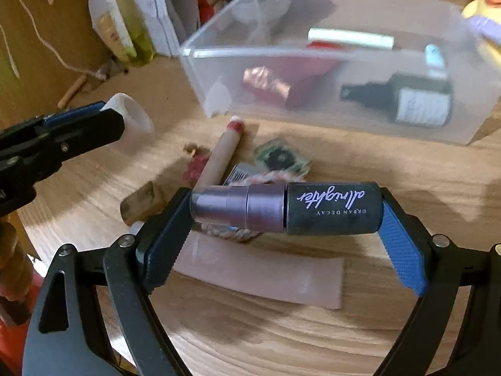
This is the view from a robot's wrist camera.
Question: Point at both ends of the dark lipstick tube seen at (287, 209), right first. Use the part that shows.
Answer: (383, 208) and (191, 200)

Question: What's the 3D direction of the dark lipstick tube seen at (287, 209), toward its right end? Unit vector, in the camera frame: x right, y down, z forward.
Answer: (0.97, 0.06, -0.23)

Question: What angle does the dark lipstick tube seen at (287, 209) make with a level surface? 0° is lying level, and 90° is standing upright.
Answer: 3 degrees.

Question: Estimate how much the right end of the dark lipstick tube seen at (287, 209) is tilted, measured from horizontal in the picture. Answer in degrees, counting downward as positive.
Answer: 2

